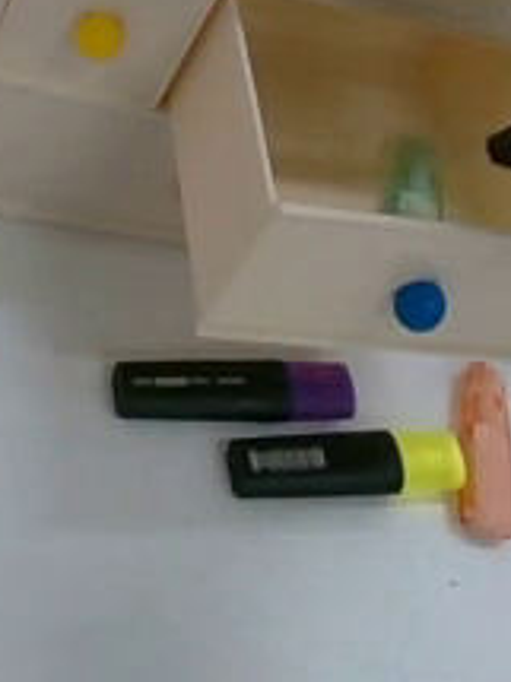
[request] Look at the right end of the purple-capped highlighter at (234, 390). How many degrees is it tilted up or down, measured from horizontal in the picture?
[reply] 1° down.
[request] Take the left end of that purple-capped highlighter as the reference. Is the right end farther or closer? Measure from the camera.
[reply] Farther.
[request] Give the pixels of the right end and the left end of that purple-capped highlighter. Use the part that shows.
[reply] (357, 391) and (111, 389)
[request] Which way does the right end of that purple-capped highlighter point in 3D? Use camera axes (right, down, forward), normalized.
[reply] x=0.92, y=0.03, z=0.39
